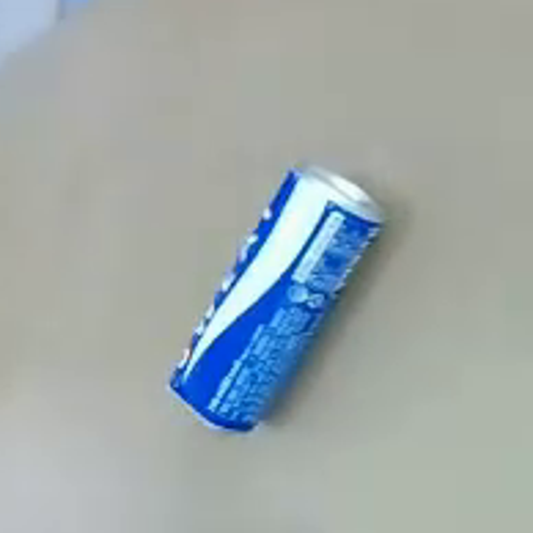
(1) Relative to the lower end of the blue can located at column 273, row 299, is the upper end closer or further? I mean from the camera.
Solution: Closer.
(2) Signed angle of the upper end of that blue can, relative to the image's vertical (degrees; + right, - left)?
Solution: 29
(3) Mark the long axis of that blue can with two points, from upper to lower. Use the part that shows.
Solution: column 343, row 179 and column 207, row 421
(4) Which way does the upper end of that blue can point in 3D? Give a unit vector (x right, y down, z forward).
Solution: [0.47, -0.84, -0.26]
